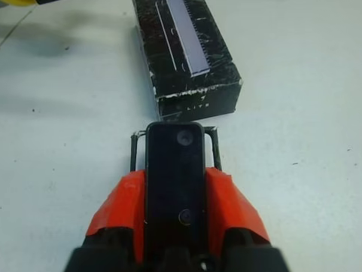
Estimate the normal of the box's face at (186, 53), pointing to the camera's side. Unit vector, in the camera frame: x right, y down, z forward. [-0.01, -0.59, -0.81]
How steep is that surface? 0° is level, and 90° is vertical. 1 degree
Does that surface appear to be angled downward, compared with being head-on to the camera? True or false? false
